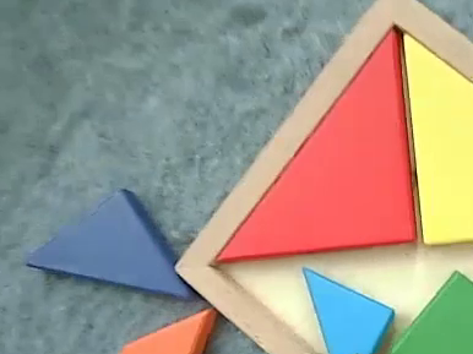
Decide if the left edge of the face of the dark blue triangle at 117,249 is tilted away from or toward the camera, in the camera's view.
Away.
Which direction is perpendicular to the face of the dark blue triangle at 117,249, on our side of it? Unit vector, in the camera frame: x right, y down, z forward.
(-0.39, -0.19, -0.90)
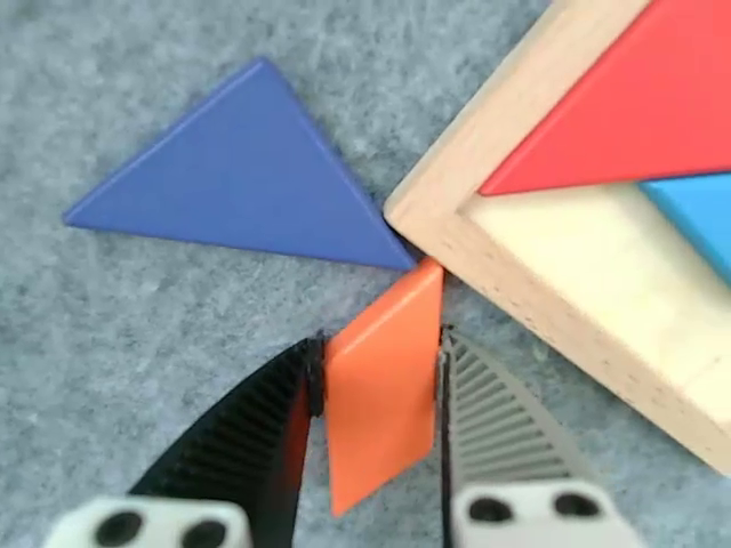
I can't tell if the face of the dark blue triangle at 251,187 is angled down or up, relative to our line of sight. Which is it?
Down.
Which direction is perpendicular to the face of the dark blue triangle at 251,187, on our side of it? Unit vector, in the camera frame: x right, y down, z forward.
(0.07, 0.46, -0.88)
